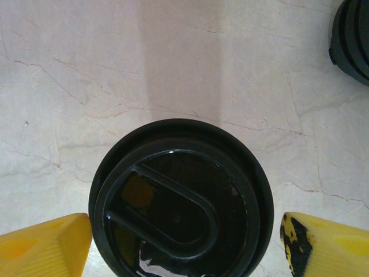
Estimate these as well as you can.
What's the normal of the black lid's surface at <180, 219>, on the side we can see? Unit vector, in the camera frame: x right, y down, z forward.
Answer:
(-0.09, 0.15, -0.99)
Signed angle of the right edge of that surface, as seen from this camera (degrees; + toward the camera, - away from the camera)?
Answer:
7
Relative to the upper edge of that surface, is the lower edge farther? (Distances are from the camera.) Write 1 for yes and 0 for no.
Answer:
1
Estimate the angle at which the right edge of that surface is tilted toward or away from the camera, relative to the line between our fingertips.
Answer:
toward the camera by 5°
